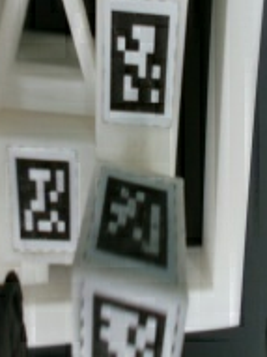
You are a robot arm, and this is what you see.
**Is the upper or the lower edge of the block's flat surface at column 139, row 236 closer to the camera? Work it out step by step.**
Normal (right, down, forward): (0.09, -0.78, -0.62)
Result: lower

